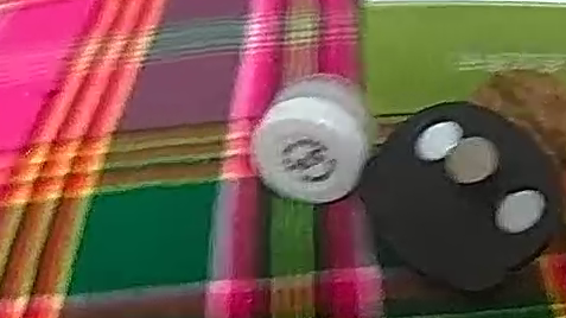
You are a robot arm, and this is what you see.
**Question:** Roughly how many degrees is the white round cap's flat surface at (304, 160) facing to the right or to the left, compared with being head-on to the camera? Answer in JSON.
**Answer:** {"direction": "left", "degrees": 19}

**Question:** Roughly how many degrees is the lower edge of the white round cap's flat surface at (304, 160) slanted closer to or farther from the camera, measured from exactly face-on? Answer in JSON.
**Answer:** {"direction": "farther", "degrees": 37}

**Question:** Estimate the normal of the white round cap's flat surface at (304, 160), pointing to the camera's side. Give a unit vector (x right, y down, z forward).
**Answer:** [-0.29, 0.58, -0.76]

